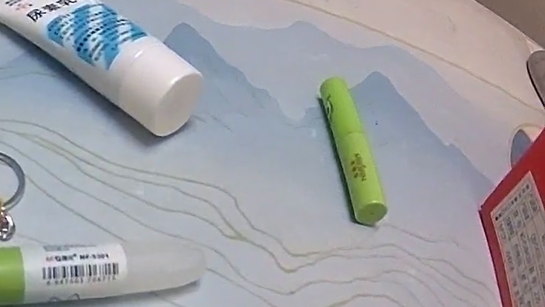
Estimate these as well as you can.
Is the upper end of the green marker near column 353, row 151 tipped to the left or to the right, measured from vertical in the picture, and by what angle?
17 deg left
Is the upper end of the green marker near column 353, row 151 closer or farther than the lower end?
farther
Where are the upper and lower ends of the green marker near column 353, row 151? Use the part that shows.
column 329, row 78 and column 373, row 225
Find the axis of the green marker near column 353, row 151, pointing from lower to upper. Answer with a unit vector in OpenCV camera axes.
[-0.15, -0.75, 0.65]
